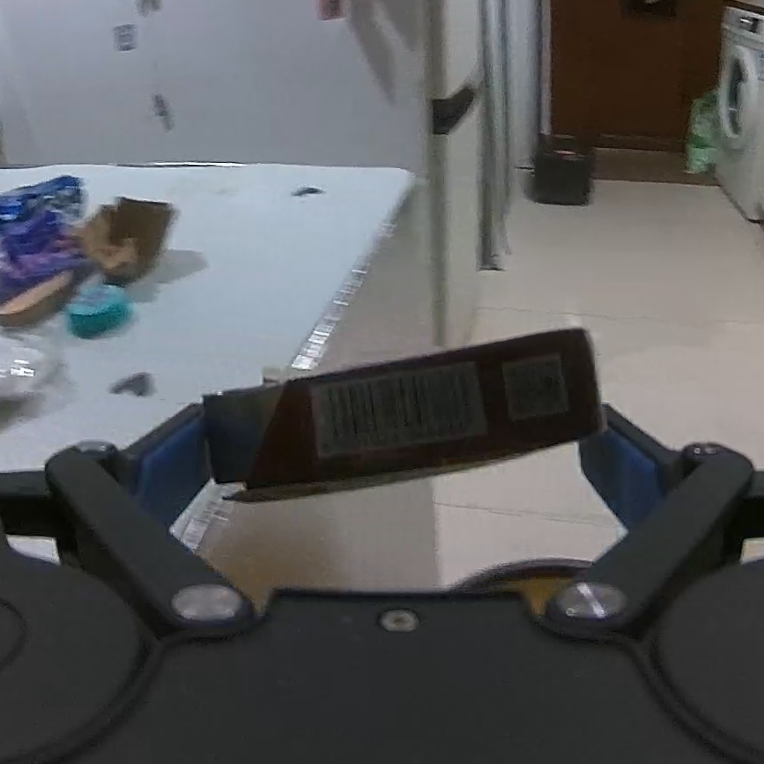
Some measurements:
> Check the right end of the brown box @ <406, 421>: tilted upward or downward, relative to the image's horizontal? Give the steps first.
Ends: right <599, 379>; left <211, 453>
Result: up
